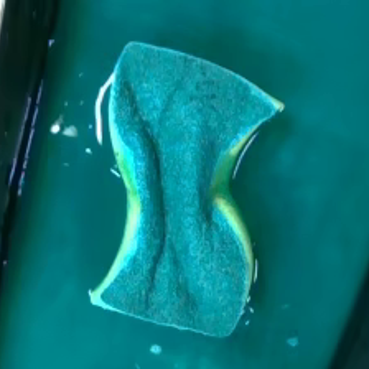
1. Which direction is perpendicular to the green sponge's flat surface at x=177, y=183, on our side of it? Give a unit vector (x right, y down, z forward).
x=-0.04, y=0.09, z=-1.00
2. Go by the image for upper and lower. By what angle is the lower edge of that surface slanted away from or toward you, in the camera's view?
Away by 5°
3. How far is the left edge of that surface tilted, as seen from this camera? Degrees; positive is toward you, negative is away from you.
-3
